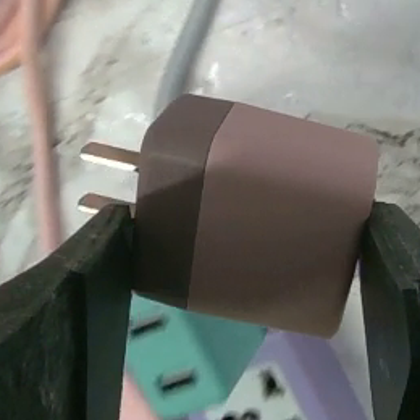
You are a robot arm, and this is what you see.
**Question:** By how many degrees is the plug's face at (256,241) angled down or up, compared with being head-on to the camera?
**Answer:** down by 29°

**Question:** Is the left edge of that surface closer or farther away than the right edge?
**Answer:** farther away

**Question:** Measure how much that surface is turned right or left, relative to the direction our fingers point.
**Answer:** left by 8°

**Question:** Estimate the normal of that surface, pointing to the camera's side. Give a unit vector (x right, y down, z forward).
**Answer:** [-0.20, 0.44, -0.88]

